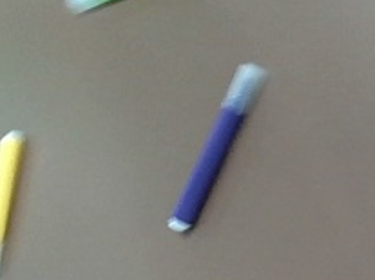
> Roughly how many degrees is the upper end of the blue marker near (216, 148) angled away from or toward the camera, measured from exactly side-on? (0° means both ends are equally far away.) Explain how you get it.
Ends: upper (254, 64); lower (178, 232)
Axis, lower to upper (right, down, forward): [0.41, -0.91, 0.01]
Result: 1 deg away from the camera.
